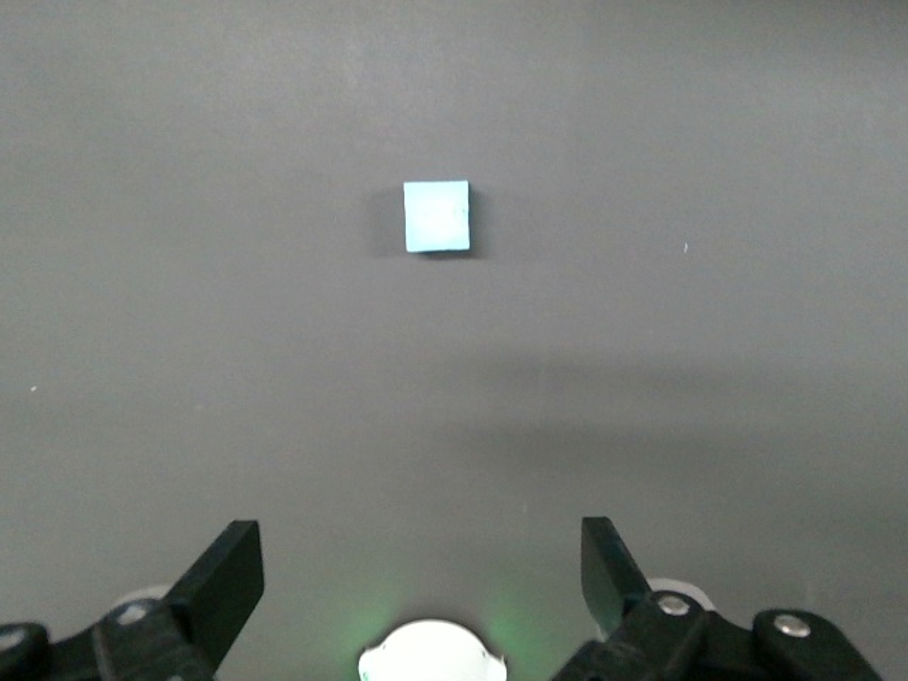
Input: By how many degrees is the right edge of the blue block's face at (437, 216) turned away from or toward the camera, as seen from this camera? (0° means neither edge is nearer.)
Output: toward the camera by 4°
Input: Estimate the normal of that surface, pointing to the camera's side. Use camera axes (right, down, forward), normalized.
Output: x=-0.04, y=0.22, z=-0.97
